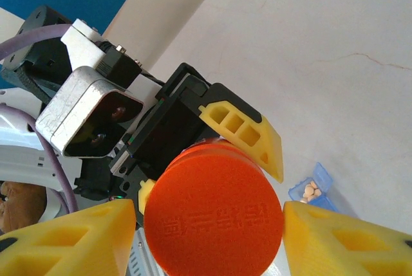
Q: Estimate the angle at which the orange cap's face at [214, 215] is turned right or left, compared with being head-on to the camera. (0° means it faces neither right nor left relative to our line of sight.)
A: Right by 3°
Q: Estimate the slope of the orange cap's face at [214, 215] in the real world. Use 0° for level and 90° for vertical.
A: 42°
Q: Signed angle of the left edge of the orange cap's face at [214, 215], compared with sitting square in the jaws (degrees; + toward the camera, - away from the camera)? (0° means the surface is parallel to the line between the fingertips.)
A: 1
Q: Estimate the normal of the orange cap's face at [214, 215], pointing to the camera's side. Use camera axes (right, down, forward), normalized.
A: x=0.01, y=-0.01, z=-1.00
